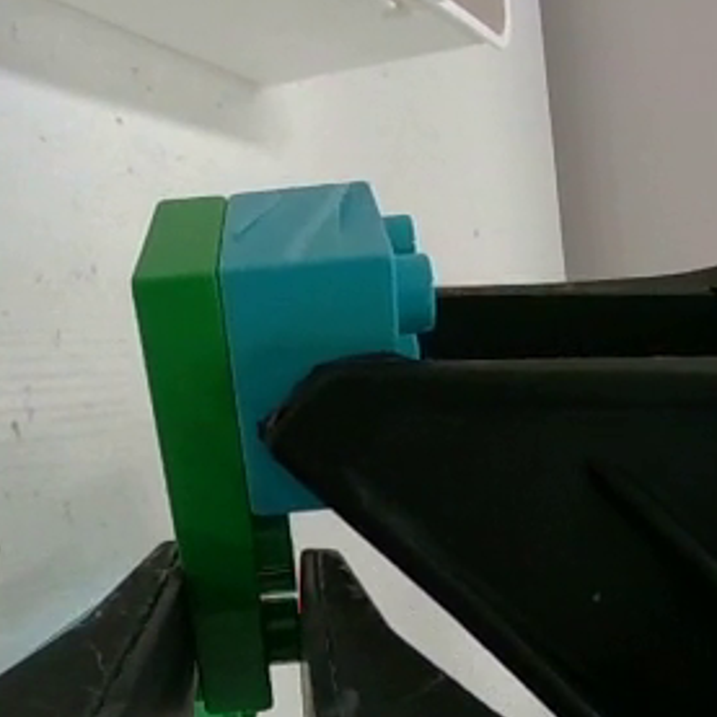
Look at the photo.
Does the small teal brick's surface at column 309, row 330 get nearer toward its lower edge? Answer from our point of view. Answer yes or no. No.
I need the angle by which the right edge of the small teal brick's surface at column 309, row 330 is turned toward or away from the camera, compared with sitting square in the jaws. 0°.
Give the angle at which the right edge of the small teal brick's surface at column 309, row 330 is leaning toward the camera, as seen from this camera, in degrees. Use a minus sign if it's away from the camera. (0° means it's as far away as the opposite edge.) -1
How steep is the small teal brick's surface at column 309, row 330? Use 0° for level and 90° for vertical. 64°.
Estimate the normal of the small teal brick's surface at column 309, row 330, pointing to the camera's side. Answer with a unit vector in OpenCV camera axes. (0.06, 0.36, -0.93)
